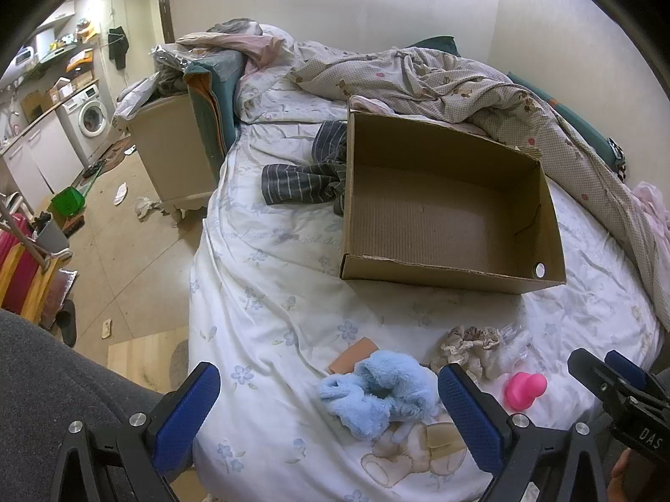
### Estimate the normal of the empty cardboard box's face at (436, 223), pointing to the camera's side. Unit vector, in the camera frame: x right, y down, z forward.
x=0.02, y=-0.34, z=-0.94

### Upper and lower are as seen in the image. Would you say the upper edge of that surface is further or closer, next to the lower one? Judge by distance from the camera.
further

